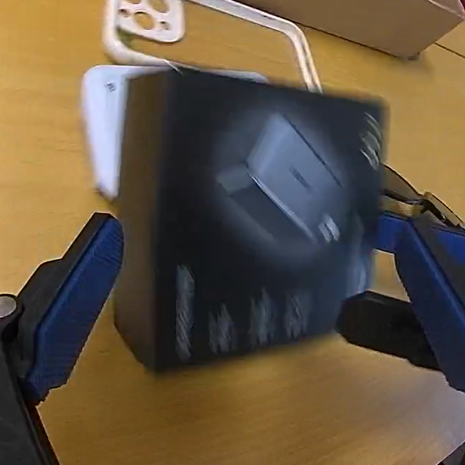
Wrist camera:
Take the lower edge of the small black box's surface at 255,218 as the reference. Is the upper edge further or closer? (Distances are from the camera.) Closer
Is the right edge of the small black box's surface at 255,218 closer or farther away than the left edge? Farther away
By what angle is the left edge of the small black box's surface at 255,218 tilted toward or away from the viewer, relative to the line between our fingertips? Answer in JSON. {"direction": "toward", "degrees": 33}
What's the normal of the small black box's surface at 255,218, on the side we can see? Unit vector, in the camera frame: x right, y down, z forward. x=0.51, y=0.18, z=-0.84
